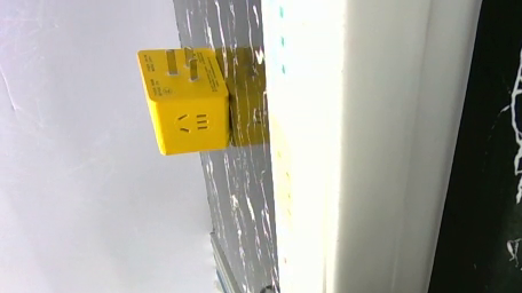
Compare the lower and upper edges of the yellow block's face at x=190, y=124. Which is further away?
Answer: the lower edge
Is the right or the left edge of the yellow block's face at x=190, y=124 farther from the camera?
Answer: the right edge
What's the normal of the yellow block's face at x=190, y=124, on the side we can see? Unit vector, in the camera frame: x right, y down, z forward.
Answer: [0.25, 0.67, -0.70]
